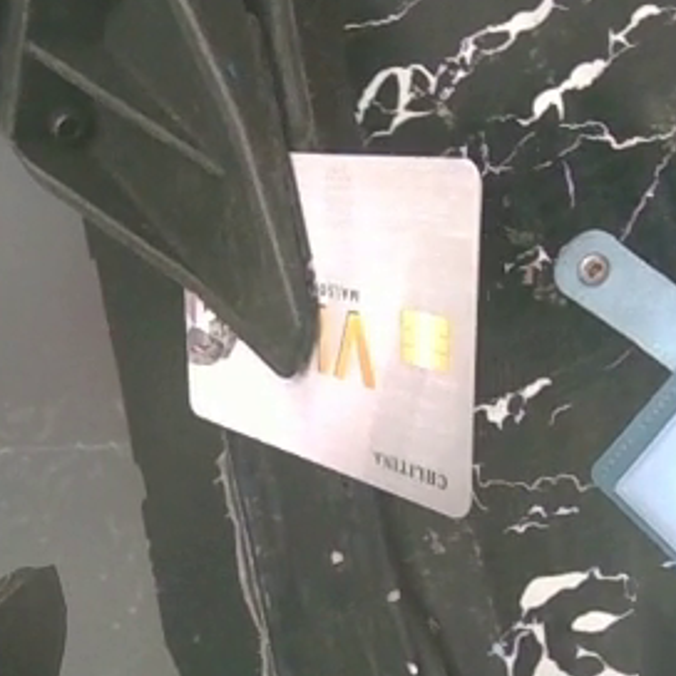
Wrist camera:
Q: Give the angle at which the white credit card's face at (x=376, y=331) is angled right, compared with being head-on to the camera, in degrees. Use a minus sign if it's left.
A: -53
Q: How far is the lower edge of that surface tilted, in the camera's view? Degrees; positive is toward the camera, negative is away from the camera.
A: -7
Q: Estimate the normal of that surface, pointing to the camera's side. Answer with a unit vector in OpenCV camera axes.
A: (-0.82, 0.08, -0.57)
